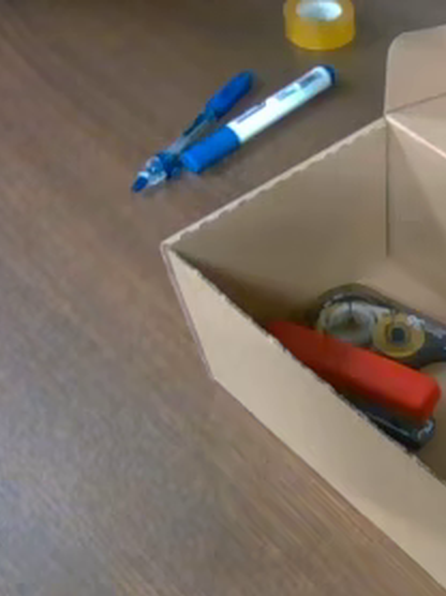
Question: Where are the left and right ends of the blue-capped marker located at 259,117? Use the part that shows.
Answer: 185,166 and 333,70

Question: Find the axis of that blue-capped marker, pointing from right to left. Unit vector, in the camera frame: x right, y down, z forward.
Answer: x=-0.72, y=0.61, z=-0.34

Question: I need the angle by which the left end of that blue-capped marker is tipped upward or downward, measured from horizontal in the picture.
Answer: Down by 33°

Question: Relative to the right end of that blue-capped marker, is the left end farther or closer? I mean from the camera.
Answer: Closer

